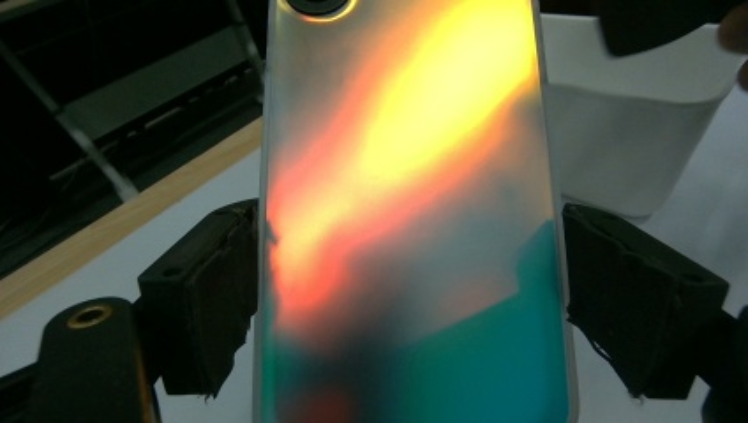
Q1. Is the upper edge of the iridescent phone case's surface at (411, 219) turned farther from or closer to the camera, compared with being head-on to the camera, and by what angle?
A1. farther by 5°

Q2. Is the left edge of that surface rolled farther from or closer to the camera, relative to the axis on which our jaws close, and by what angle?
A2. 0°

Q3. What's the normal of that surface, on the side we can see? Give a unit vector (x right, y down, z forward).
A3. x=0.00, y=-0.10, z=-0.99

